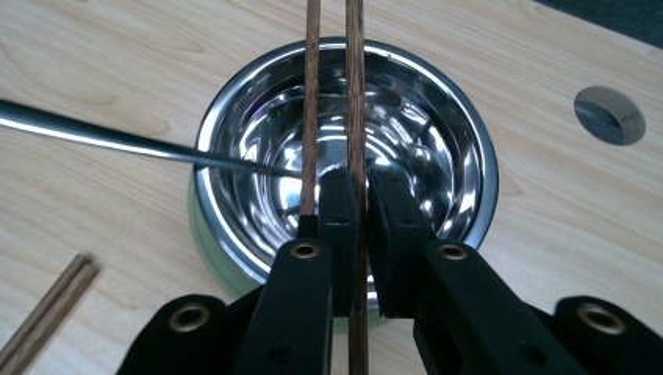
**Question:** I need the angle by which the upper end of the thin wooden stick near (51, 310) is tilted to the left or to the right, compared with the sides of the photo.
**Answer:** 37 degrees right.

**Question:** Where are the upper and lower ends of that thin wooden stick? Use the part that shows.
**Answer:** (90, 258) and (2, 374)

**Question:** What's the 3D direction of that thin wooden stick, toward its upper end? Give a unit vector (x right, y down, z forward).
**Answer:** (0.41, -0.84, 0.36)

